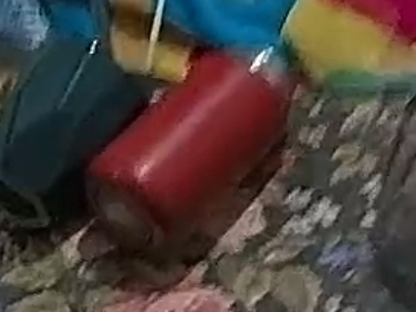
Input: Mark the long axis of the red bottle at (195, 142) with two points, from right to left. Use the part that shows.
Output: (283, 53) and (106, 228)
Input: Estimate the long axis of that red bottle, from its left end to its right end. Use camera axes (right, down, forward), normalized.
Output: [0.58, -0.62, 0.53]
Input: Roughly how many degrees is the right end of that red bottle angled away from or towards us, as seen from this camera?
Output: 33° away
